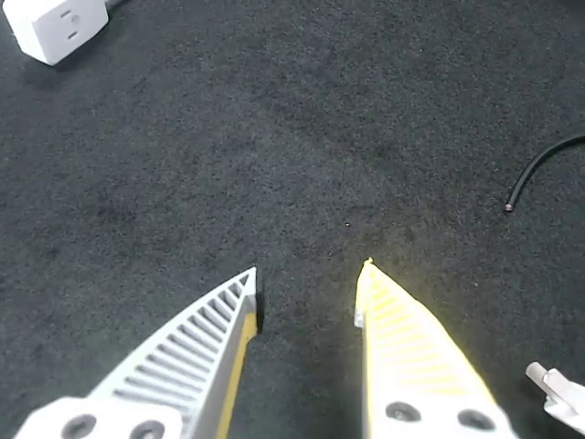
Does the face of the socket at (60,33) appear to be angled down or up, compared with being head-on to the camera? Down.
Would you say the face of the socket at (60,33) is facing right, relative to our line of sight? Yes.
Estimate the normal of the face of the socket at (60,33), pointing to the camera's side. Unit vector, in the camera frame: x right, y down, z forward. x=0.87, y=0.49, z=-0.08
